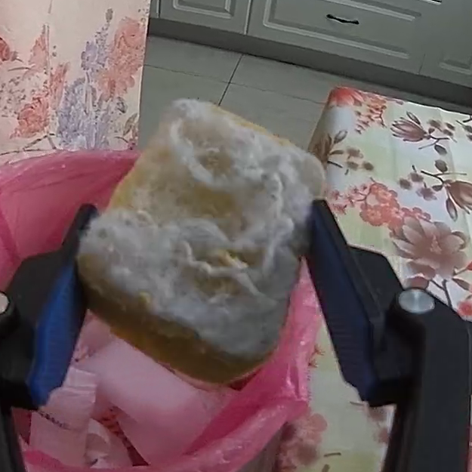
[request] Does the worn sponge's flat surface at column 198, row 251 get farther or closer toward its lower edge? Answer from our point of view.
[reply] closer
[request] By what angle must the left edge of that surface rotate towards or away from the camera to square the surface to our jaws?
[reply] turn it away from the camera by 6 deg
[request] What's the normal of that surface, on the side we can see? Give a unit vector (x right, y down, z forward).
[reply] [0.18, -0.31, -0.93]
